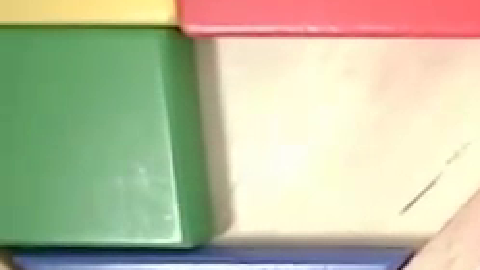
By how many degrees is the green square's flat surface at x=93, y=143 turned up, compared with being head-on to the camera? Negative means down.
-7

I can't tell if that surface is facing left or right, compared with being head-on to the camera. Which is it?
left

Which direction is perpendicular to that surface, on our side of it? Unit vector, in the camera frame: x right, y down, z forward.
[-0.39, 0.08, -0.92]

